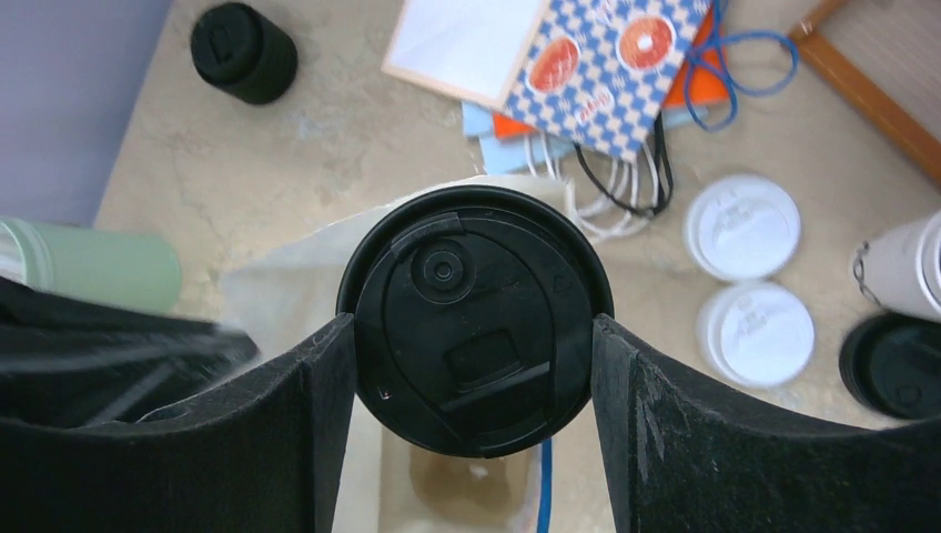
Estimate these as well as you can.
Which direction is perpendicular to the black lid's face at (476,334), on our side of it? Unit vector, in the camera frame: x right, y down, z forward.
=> x=-0.06, y=0.04, z=-1.00
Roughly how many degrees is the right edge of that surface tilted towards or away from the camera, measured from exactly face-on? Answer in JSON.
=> {"direction": "towards", "degrees": 3}
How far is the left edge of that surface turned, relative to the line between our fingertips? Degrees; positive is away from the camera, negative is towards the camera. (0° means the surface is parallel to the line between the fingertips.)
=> 2
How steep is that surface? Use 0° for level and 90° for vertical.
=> 11 deg
